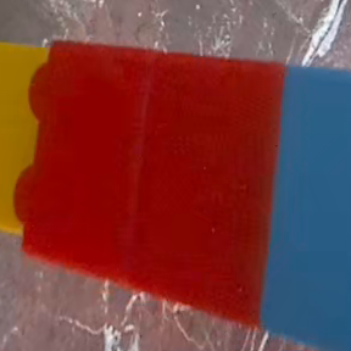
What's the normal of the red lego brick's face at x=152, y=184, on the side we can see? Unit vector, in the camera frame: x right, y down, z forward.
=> [-0.53, -0.07, -0.85]
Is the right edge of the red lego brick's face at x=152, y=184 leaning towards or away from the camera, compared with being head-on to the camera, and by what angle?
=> 33° towards.
